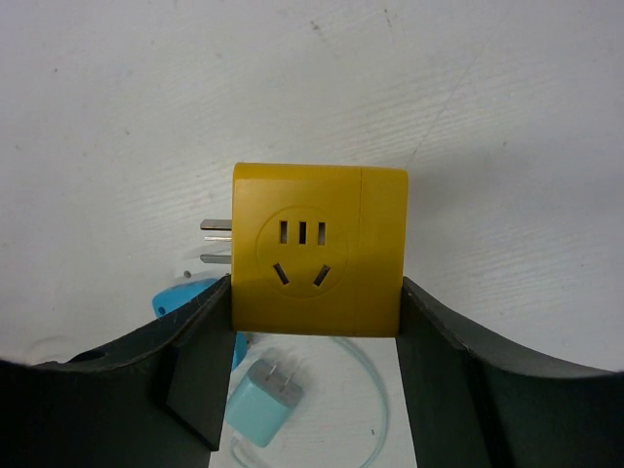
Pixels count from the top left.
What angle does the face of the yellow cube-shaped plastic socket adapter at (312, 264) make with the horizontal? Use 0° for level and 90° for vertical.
12°.
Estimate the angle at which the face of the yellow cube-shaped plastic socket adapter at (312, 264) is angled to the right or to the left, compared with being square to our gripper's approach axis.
Left by 4°.
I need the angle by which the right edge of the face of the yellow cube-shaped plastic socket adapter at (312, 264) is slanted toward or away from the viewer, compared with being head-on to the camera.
Toward by 4°.
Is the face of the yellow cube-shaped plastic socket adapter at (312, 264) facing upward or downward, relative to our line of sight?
Down.
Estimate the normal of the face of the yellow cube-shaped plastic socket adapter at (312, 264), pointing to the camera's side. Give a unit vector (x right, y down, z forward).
(-0.07, 0.11, -0.99)
